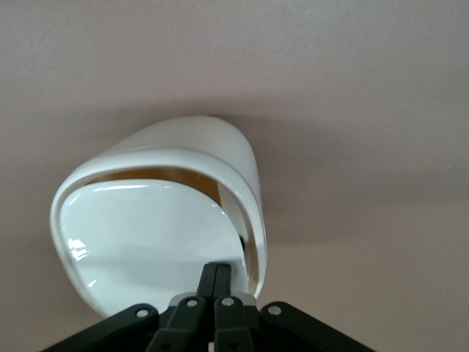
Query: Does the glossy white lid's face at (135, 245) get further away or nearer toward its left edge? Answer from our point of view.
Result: Further away
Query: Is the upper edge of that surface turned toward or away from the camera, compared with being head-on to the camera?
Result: Toward
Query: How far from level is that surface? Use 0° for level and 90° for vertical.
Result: 5 degrees
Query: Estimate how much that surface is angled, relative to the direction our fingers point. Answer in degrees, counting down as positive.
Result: 15
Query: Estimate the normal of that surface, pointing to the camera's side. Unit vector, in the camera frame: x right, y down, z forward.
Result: (-0.14, 0.38, -0.92)
